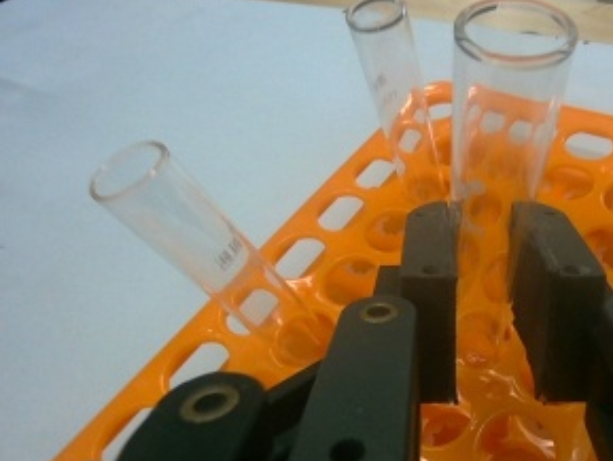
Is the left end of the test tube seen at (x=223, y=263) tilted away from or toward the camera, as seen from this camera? Toward
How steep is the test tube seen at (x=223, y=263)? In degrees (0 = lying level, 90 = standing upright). 85 degrees
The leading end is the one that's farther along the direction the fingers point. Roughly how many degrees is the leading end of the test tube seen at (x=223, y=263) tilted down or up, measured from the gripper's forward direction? Down by 51 degrees
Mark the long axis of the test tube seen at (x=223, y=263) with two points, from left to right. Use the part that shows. (x=111, y=157) and (x=318, y=354)
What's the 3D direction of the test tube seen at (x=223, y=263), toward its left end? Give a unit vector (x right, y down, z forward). [-0.39, -0.58, -0.72]
